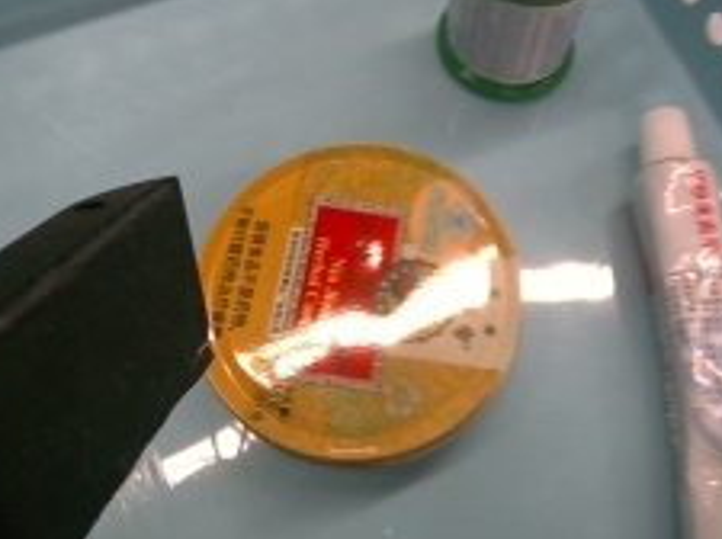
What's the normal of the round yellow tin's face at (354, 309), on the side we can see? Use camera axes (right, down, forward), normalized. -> [-0.07, -0.31, -0.95]
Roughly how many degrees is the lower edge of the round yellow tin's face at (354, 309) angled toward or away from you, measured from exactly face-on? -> 15° toward me
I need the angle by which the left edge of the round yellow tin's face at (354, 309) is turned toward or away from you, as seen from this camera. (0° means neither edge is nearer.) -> 5° away from me
